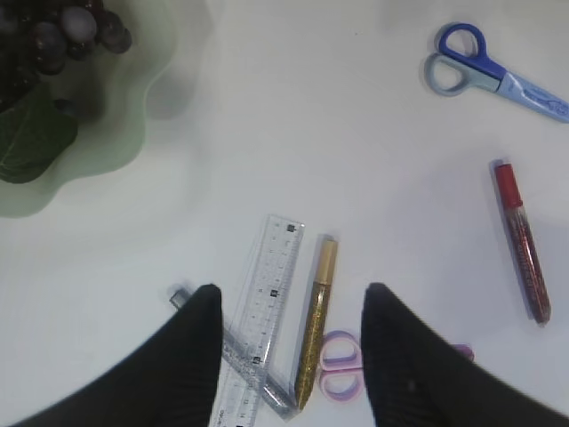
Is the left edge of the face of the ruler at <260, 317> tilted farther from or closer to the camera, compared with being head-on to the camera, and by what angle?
closer by 1°

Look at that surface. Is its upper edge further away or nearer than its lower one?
nearer

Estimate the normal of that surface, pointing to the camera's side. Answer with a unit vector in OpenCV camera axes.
x=0.08, y=0.10, z=-0.99

